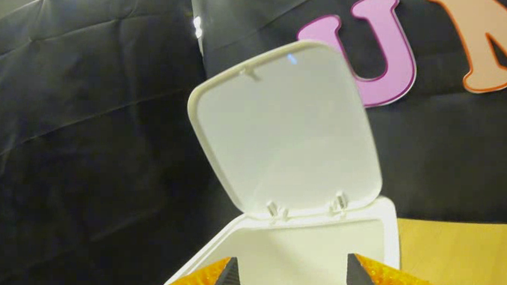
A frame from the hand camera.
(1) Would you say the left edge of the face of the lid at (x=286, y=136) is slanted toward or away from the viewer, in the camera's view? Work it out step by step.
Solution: Normal (right, down, forward): (-0.44, 0.37, -0.82)
Result: away
